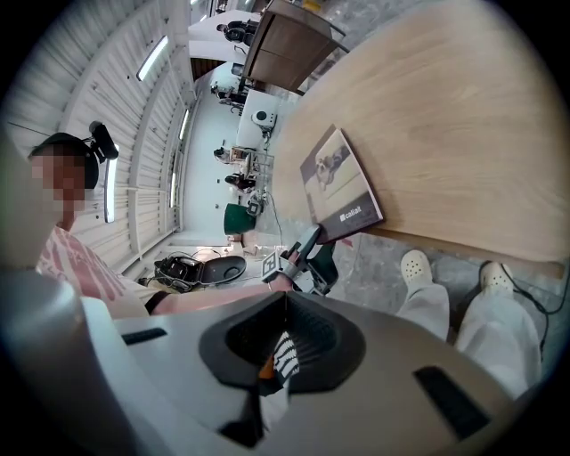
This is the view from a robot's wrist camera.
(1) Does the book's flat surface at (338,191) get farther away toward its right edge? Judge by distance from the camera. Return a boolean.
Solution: false
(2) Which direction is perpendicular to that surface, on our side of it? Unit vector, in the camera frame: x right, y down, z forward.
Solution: x=-0.90, y=0.02, z=-0.43
